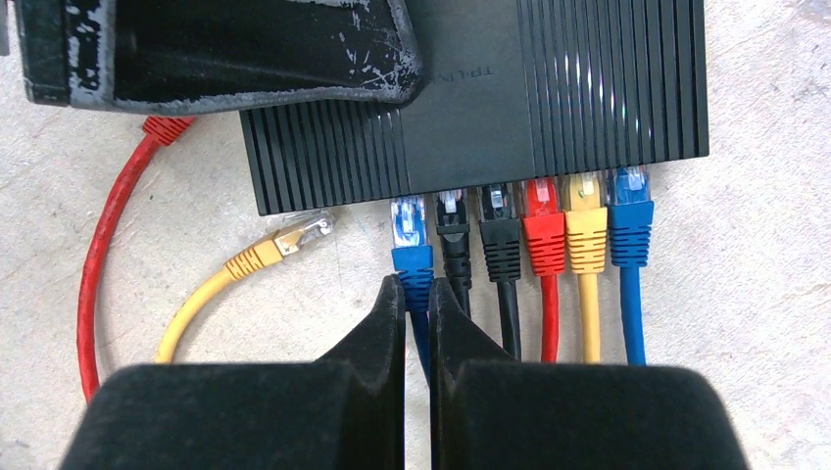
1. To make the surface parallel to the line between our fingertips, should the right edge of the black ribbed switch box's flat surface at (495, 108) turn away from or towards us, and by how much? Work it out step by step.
Normal (right, down, forward): [-0.08, 0.15, -0.99]
Line between the fingertips: [1.00, 0.00, -0.01]
Result: turn it 4° away from us
